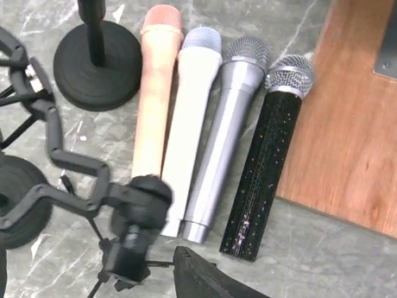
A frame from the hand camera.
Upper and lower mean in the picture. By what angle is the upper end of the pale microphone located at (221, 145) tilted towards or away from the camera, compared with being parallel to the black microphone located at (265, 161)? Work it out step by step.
Ends: upper (254, 37); lower (192, 241)
Axis, lower to upper (right, down, forward): x=0.27, y=-0.94, z=0.23
Other ends: upper (297, 55); lower (235, 256)
Other axis, lower to upper: x=0.28, y=-0.93, z=0.23
Result: 0°

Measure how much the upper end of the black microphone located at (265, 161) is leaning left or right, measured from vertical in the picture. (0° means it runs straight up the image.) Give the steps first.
Ends: upper (297, 55); lower (235, 256)
Result: 17° right

